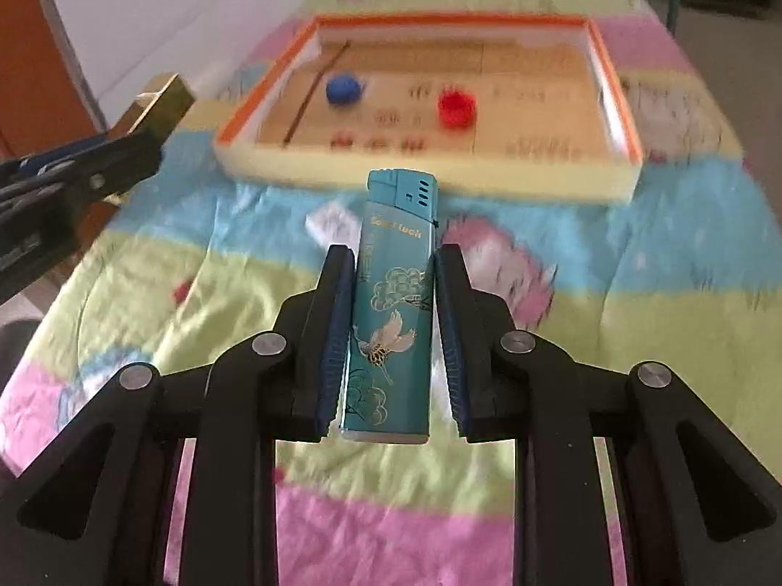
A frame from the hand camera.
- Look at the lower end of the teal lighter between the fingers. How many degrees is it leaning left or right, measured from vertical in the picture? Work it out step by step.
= Ends: lower (385, 442); upper (399, 169)
Result: Left by 3 degrees
